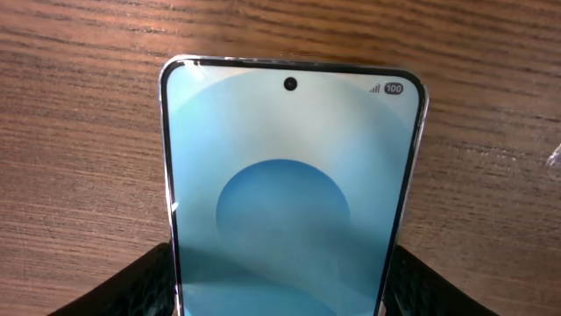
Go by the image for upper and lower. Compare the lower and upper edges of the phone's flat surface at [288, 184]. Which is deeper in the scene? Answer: The lower edge
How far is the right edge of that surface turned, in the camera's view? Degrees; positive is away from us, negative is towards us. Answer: 2
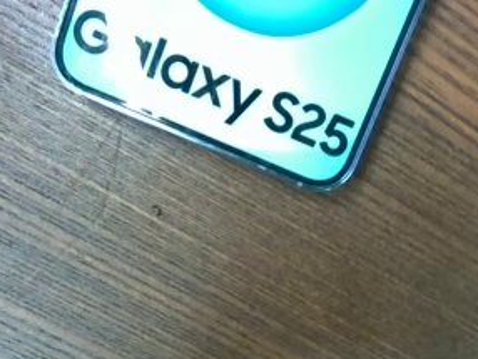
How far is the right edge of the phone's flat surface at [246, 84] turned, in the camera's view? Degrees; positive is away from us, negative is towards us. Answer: -4
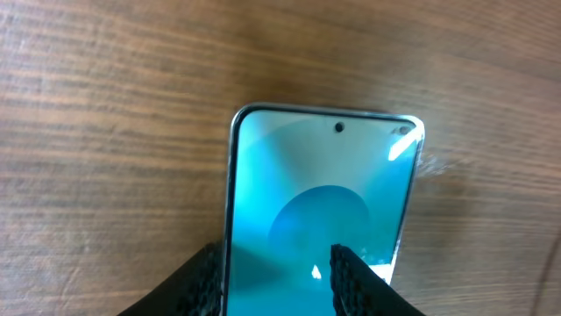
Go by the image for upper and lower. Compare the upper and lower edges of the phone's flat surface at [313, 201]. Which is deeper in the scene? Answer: The lower edge
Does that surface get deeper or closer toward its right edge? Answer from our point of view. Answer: Deeper
